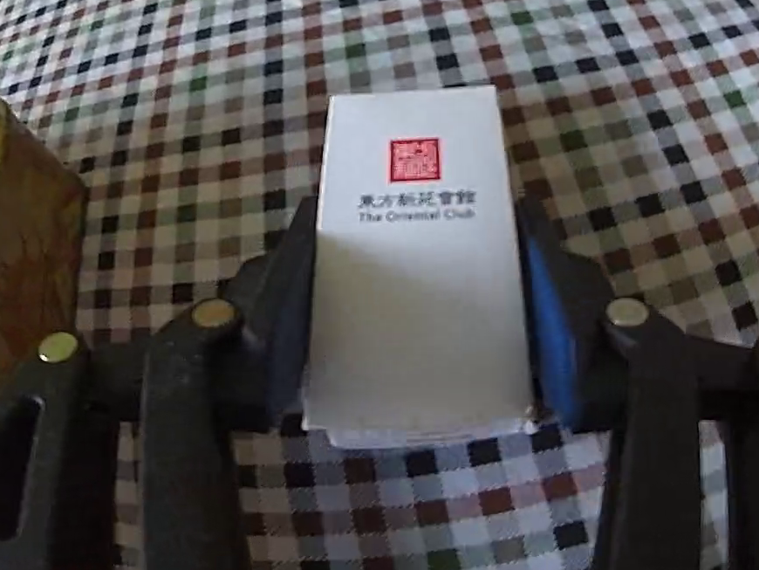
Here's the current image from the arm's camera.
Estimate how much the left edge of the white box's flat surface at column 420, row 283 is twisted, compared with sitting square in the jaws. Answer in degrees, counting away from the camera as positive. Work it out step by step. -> Normal (right, down, forward): [-0.11, -0.32, -0.94]
Line between the fingertips: [1.00, 0.02, -0.06]
Result: 3
